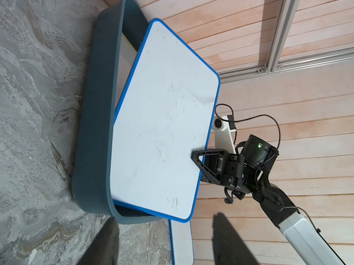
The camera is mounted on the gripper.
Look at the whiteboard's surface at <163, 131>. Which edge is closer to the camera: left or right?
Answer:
Left
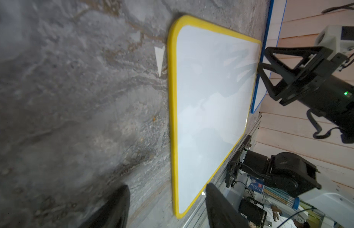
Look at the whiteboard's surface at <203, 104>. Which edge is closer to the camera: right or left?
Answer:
Left
